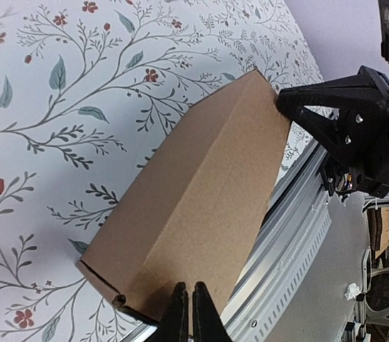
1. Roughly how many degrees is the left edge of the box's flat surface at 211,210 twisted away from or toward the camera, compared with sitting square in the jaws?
32 deg toward
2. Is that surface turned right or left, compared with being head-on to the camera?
right
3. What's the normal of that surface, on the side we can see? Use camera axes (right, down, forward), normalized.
(0.55, -0.22, -0.81)
